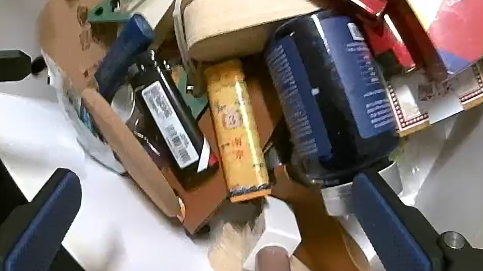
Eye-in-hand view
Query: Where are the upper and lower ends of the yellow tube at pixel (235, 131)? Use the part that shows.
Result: (221, 62) and (250, 199)
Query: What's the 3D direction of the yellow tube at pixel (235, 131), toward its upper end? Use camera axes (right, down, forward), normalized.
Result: (-0.20, -0.96, 0.20)
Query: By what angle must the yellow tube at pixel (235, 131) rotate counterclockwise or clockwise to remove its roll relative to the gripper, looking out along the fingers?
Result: Turn it 13 degrees clockwise.
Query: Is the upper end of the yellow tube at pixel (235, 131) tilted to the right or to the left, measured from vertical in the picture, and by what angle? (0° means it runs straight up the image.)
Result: 12 degrees to the left.
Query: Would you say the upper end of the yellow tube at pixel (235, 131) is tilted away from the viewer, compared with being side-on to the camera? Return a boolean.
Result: True
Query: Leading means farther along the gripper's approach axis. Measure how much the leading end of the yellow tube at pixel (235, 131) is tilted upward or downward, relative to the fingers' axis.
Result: 52 degrees upward.
